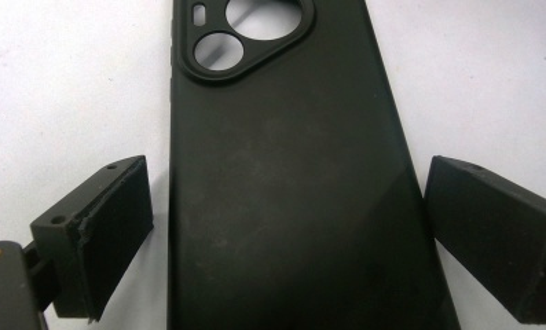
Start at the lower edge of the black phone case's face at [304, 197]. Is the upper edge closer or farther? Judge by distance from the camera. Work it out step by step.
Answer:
Normal (right, down, forward): [0.03, -0.33, -0.94]
Result: Farther
